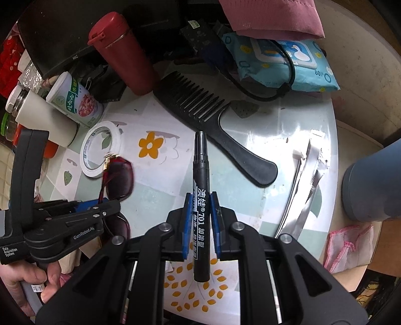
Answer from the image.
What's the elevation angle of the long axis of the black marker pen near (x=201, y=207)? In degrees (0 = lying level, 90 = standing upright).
3°
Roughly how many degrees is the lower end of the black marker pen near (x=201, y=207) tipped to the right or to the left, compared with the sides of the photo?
1° to the right
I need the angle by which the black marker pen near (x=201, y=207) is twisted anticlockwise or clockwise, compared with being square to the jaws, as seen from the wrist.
1° anticlockwise
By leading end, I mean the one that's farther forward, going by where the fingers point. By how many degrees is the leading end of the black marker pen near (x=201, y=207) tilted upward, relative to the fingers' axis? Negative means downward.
61
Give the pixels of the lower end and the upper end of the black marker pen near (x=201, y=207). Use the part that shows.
(x=202, y=282) and (x=200, y=131)
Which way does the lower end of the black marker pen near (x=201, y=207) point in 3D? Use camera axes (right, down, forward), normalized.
(0.01, 0.97, -0.23)
